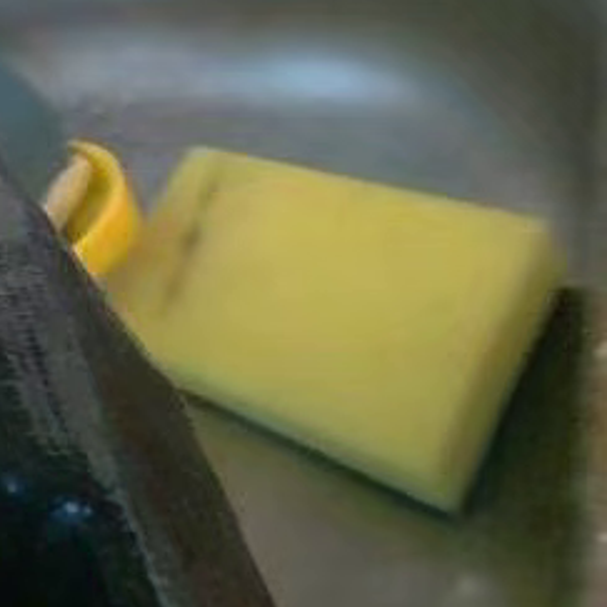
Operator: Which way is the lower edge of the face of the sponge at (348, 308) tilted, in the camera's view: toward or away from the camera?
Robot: toward the camera
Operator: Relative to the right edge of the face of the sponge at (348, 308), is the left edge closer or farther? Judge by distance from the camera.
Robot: farther
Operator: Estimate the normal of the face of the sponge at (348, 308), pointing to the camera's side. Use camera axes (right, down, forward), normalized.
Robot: x=-0.28, y=-0.43, z=-0.86
